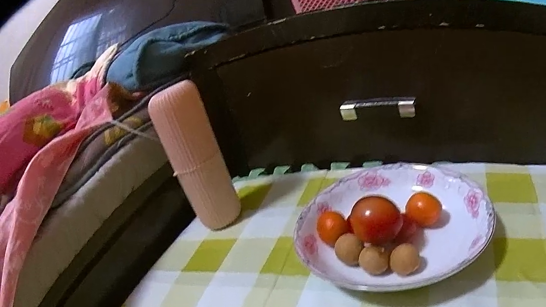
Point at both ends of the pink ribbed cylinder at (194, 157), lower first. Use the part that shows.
(226, 226) and (166, 88)

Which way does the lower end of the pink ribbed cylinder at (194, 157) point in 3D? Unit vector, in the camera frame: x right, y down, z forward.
x=0.29, y=0.88, z=0.37

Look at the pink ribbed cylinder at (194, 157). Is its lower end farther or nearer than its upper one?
Farther

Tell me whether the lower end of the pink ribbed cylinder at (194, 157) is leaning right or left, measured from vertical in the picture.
Right

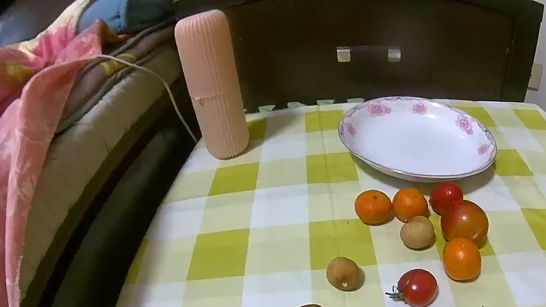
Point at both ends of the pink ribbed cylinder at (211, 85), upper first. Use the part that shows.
(196, 14) and (231, 157)

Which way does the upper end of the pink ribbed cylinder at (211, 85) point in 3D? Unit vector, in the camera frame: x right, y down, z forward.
x=-0.16, y=-0.83, z=-0.53

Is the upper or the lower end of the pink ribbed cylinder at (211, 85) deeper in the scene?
Lower

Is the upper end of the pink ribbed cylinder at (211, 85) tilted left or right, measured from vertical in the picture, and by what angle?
14 degrees left

